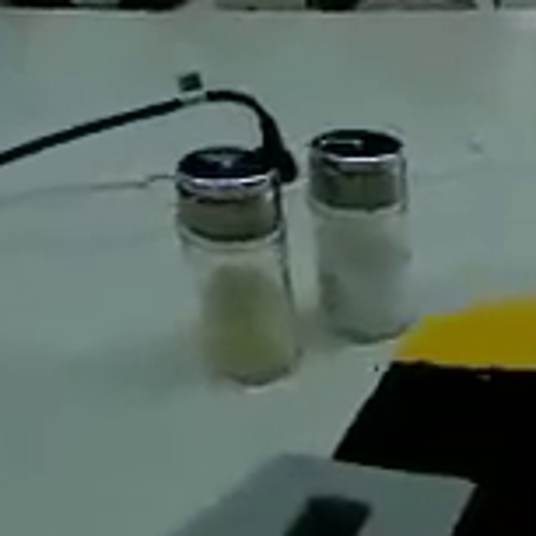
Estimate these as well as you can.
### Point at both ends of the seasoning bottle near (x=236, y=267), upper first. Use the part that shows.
(x=224, y=148) and (x=258, y=383)

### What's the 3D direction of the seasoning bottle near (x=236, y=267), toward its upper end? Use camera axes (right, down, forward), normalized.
x=-0.07, y=-0.89, z=-0.46

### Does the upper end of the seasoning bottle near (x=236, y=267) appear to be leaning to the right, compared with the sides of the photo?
Nope.

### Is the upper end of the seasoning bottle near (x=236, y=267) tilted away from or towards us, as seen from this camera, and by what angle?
28° towards.

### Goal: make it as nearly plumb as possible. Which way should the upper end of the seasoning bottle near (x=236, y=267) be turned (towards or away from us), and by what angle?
Turn it 2° towards us.

